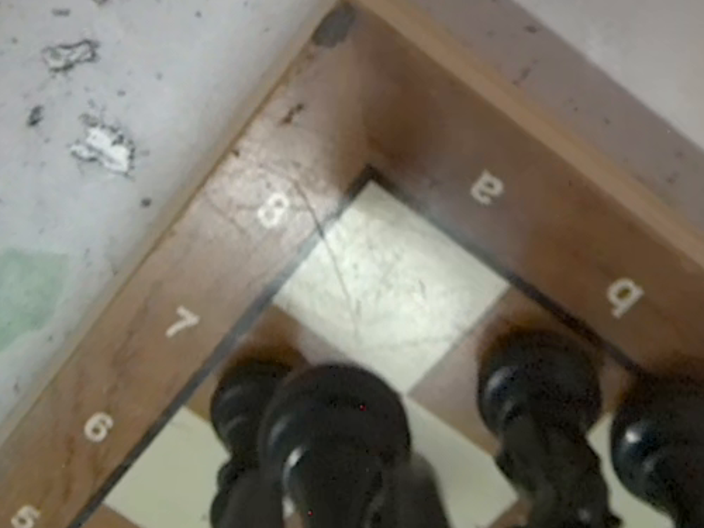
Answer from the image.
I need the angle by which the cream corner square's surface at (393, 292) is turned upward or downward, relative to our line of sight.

37° downward

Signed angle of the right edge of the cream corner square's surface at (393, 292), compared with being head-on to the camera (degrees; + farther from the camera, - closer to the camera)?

-3

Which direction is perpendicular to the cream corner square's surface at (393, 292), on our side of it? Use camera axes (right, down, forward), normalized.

(-0.09, 0.58, -0.81)

